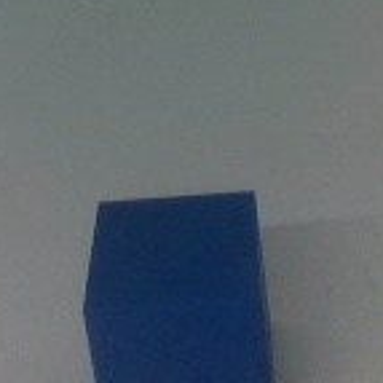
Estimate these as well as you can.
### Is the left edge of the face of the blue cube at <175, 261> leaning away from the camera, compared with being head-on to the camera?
yes

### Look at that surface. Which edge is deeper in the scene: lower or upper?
the upper edge

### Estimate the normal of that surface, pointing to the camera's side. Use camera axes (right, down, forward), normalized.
[-0.12, -0.80, -0.59]

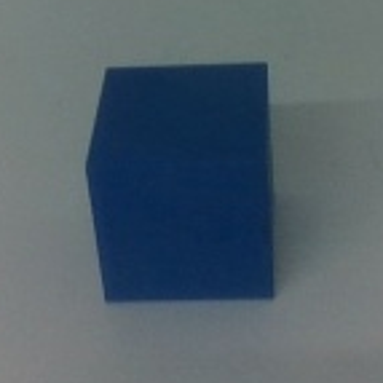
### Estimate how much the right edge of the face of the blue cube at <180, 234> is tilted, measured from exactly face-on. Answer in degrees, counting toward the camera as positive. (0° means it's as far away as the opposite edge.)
2

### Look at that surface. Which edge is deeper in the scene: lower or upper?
the lower edge

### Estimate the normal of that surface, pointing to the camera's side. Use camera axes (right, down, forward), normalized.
[-0.02, 0.60, -0.80]

